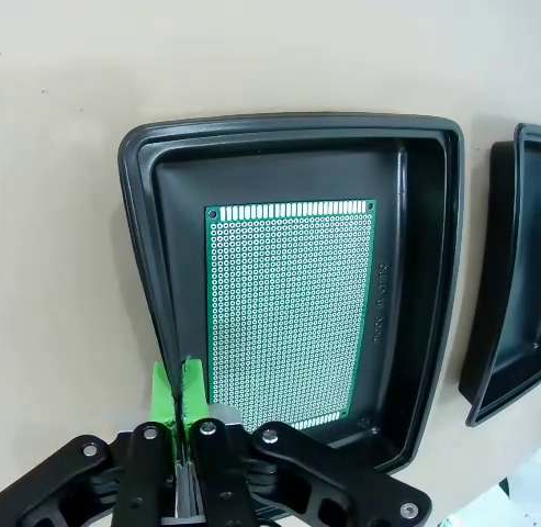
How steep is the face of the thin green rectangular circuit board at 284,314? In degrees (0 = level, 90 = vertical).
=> 2 degrees
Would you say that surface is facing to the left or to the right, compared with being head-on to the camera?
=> right
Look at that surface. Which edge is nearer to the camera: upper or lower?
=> upper
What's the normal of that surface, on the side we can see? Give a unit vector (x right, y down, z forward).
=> (0.38, 0.30, -0.88)
